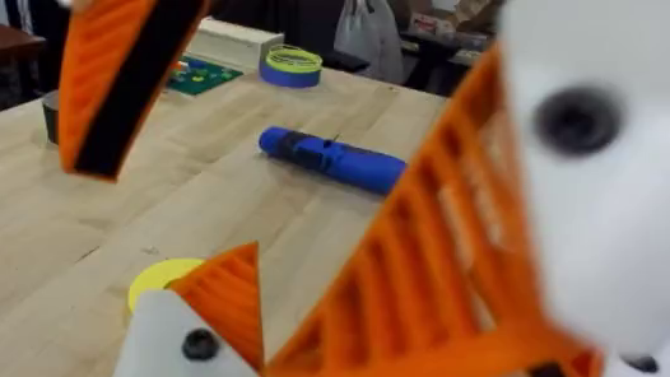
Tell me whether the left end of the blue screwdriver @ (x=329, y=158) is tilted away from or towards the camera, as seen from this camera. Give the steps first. Ends: left (x=259, y=137); right (x=400, y=181)
Axis, right to left (right, down, forward): (-0.91, -0.32, 0.26)
Result: Away
